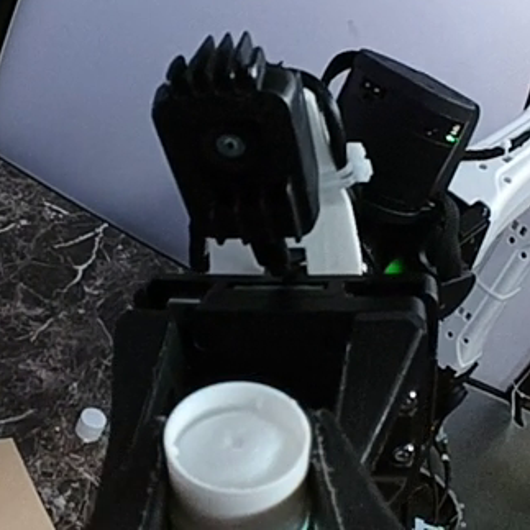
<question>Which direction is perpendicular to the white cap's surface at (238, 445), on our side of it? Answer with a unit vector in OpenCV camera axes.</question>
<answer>[0.01, -0.70, -0.72]</answer>
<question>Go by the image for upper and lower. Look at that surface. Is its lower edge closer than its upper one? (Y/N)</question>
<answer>Y</answer>
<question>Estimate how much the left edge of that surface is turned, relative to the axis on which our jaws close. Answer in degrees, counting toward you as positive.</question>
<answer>0</answer>
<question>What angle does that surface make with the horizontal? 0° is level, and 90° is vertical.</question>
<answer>29°</answer>
